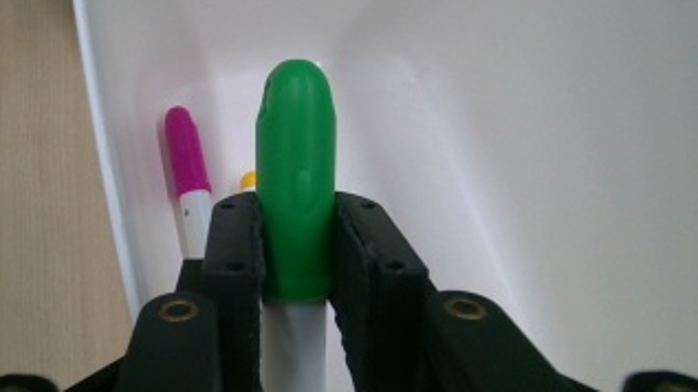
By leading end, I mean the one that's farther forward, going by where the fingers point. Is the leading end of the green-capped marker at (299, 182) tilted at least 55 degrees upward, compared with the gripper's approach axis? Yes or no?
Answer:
yes
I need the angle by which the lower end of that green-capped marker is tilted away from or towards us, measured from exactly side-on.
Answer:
towards us by 2 degrees
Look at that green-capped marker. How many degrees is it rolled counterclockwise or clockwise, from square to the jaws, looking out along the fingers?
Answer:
clockwise by 3 degrees
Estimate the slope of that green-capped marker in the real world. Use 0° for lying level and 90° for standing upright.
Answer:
19 degrees
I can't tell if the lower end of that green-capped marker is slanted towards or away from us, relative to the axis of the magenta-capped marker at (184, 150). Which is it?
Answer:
away from us
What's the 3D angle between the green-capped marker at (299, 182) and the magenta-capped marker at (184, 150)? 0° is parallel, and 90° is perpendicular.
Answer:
24 degrees
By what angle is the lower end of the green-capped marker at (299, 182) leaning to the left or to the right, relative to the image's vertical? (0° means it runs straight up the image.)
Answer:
to the left by 3 degrees
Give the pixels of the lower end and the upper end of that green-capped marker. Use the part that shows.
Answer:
(293, 302) and (304, 60)
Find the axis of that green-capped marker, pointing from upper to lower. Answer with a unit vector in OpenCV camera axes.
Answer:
(-0.05, 1.00, -0.01)
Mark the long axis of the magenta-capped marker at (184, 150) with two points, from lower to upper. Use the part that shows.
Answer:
(194, 193) and (175, 106)
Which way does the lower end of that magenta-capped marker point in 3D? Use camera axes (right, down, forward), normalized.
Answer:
(0.29, 0.92, -0.25)
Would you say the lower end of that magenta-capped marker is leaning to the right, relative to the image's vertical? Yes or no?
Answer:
yes
